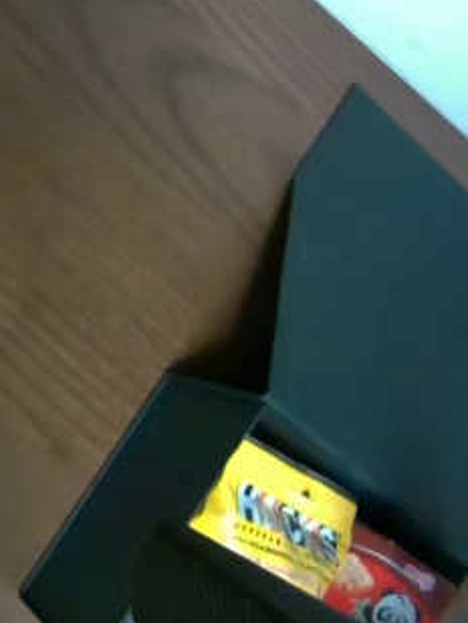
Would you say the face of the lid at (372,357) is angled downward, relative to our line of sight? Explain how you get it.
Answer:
Normal (right, down, forward): [0.80, -0.27, -0.53]
Result: No.
